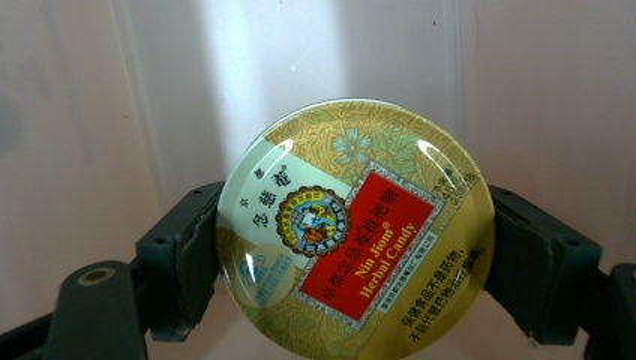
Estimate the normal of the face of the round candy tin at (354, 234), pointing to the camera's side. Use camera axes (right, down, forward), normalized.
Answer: (-0.02, 0.17, -0.99)
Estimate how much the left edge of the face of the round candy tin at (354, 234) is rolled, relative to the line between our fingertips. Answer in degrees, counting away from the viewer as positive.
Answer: 2
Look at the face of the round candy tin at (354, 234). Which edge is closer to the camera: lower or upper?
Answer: Upper
